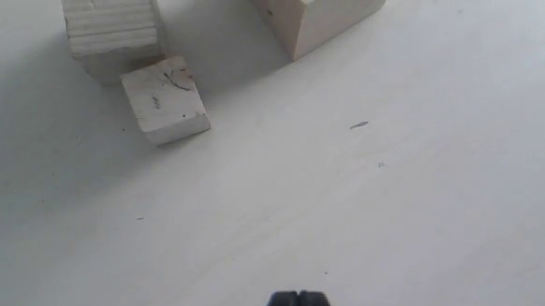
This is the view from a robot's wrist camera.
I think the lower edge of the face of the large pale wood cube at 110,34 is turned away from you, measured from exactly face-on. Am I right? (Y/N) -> N
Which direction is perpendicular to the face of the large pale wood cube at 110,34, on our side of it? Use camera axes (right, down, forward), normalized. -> x=0.04, y=-0.18, z=-0.98
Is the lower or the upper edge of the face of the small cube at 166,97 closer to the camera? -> Lower
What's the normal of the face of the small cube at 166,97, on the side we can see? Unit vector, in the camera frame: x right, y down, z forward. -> x=0.03, y=-0.19, z=-0.98
